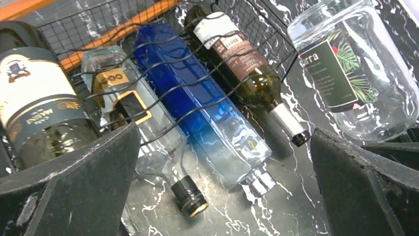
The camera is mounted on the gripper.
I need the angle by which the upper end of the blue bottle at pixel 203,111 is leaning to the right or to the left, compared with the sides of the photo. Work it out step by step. Ends: upper 141,27; lower 264,193
Result: 37 deg to the left
